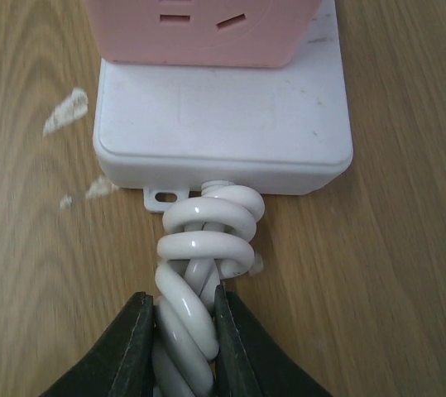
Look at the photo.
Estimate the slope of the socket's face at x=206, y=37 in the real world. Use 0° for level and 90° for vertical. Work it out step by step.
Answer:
Normal (right, down, forward): (-0.03, 0.97, -0.23)
Up: (0.19, -0.26, -0.95)
Result: 88 deg
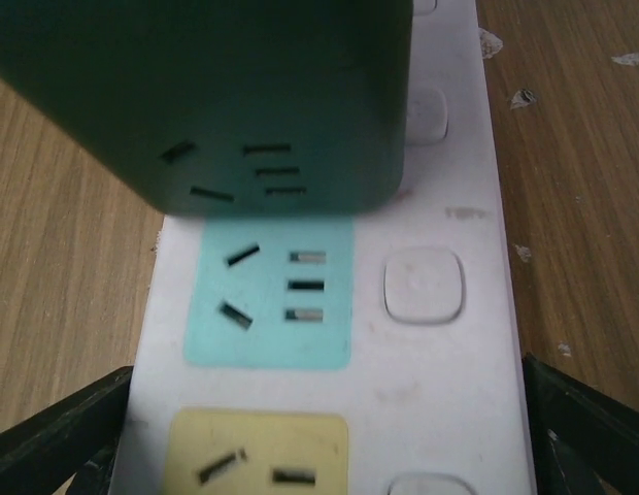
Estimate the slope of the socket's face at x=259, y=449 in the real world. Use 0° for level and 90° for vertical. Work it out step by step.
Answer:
Normal (right, down, forward): (-0.11, -0.35, -0.93)
Up: (-0.12, -0.37, -0.92)
Result: 1 deg
